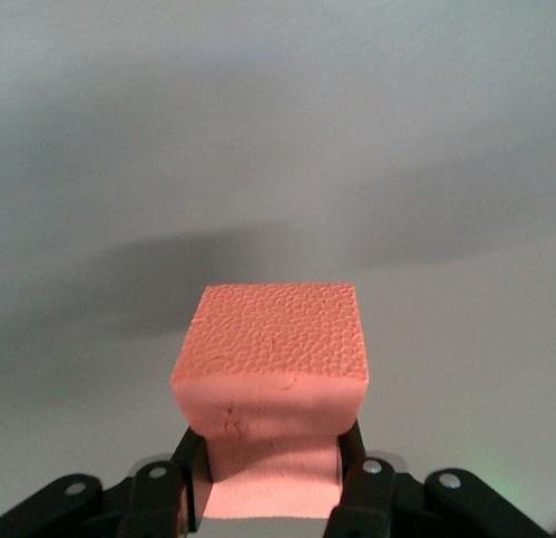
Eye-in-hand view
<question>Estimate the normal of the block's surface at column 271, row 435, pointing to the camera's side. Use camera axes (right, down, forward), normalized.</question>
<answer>x=-0.04, y=0.44, z=-0.90</answer>
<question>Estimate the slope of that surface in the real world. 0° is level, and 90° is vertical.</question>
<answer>5 degrees</answer>
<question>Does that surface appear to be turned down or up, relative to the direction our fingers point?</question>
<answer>Down</answer>
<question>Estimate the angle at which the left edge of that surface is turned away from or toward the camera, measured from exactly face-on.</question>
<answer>Away from the camera by 4 degrees</answer>
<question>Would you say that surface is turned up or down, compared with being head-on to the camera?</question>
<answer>Down</answer>
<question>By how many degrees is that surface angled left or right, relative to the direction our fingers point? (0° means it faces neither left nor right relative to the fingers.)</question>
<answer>0 degrees</answer>
